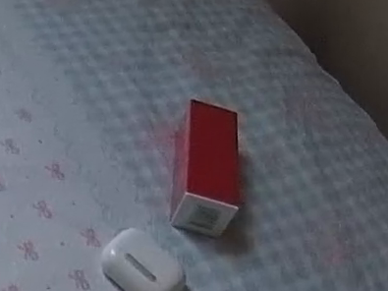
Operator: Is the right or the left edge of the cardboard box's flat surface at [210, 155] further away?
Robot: the right edge
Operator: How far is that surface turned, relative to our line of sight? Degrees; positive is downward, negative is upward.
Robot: -42
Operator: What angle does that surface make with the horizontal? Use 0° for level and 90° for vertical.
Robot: 2°
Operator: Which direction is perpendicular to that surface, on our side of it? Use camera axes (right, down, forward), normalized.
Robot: x=0.33, y=-0.64, z=-0.69
